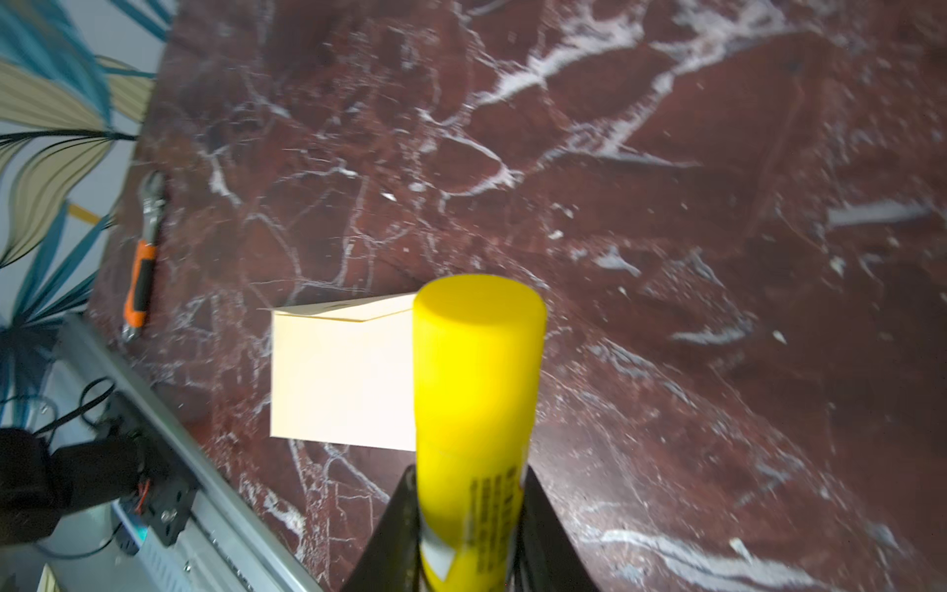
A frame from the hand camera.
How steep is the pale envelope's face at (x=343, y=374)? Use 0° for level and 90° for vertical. 0 degrees
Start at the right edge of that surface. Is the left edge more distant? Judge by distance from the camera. yep
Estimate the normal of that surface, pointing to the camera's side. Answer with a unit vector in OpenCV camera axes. [-0.39, -0.09, -0.92]
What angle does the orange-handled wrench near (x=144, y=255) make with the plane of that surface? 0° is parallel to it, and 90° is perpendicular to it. 1 degree
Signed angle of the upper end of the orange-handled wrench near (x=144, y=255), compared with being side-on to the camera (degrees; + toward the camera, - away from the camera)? -5
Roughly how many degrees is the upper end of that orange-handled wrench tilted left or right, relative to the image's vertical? 9 degrees right
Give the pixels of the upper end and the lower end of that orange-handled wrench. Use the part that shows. (x=158, y=171) and (x=131, y=341)
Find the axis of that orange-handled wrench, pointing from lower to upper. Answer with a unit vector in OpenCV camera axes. [0.07, -0.99, 0.08]
